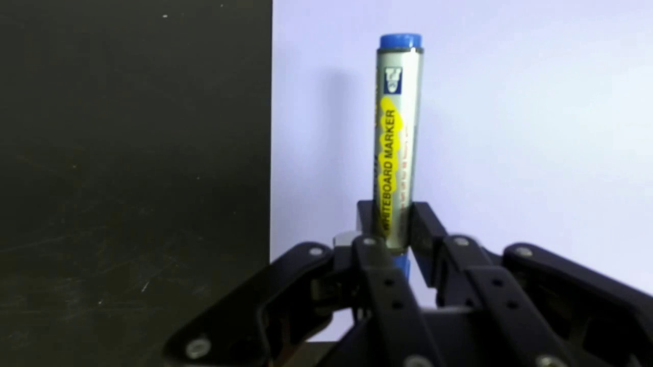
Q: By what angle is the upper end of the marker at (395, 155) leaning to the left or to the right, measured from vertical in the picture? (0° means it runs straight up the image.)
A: 2° to the right.
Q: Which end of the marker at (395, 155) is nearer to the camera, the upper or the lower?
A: The upper end.
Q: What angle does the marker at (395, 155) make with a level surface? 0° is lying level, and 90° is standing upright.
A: 0°.
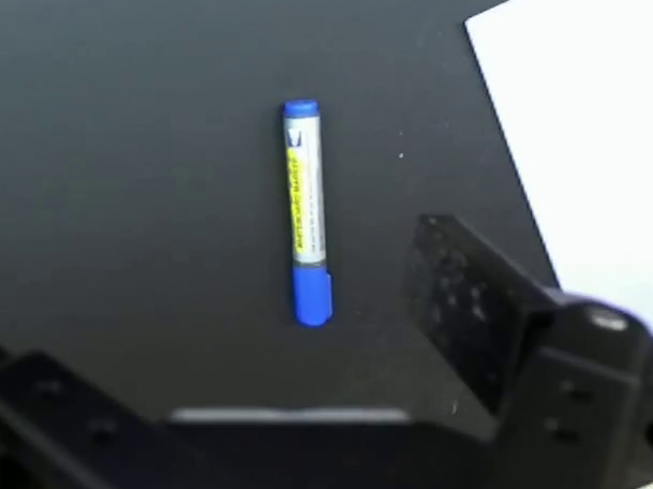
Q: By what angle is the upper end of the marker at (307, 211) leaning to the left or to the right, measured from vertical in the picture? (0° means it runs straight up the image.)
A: 3° to the left.
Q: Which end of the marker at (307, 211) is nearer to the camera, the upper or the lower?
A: The upper end.
